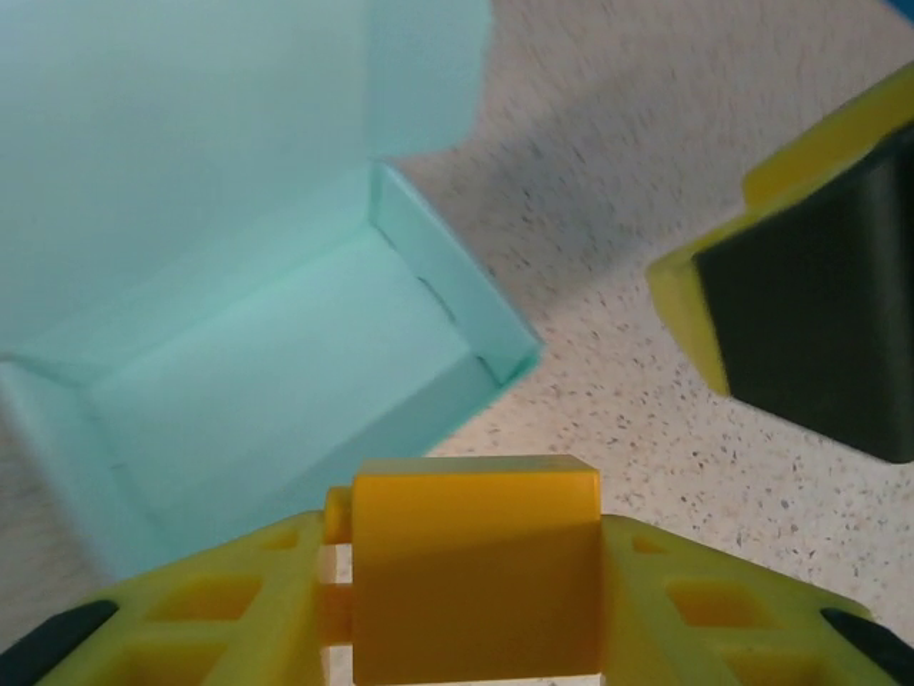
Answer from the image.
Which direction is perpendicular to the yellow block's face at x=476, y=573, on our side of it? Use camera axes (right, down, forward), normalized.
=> x=0.06, y=-0.05, z=-1.00
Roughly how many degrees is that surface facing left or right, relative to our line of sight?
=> 5 deg right
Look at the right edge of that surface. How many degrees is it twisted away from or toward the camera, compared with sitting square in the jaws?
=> 4 deg away
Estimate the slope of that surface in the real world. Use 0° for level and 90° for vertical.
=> 20 deg
